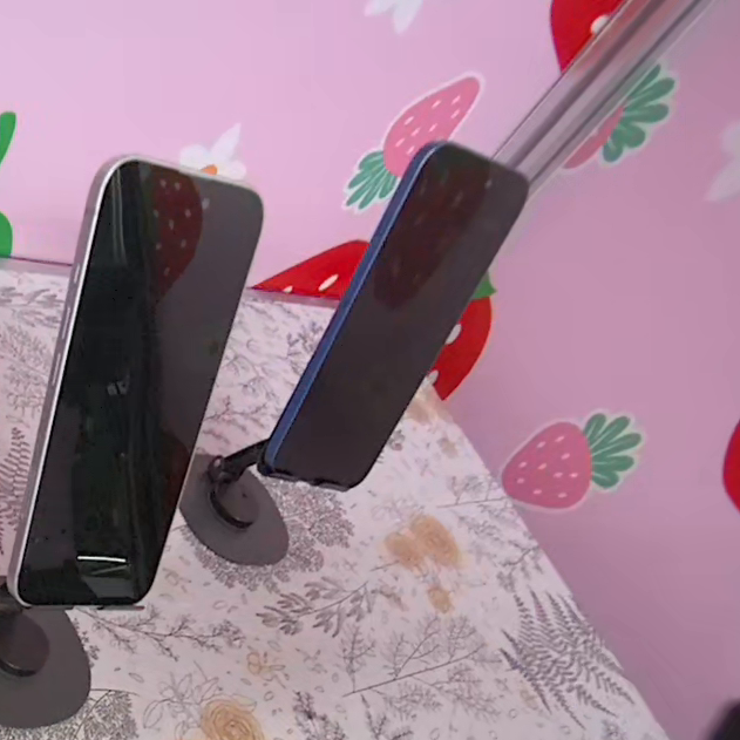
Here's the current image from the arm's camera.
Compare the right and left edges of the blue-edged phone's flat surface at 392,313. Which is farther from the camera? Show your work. Normal (right, down, forward): (0.61, 0.37, -0.70)
Result: the right edge
